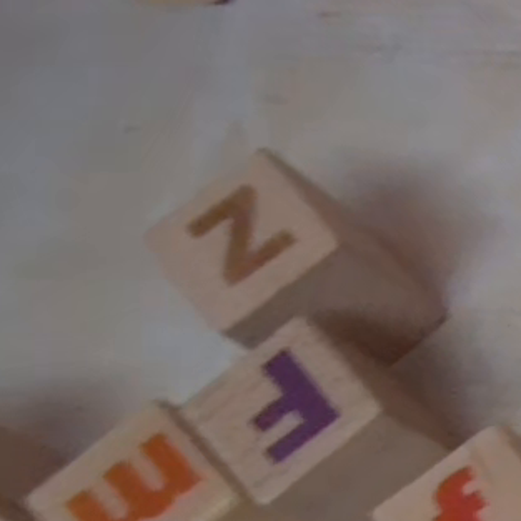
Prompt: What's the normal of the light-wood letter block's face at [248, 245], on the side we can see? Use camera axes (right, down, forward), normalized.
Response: [-0.65, -0.43, -0.62]

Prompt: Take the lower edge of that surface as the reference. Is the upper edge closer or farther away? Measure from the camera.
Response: Farther away

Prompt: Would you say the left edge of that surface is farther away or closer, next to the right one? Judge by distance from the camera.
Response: Farther away

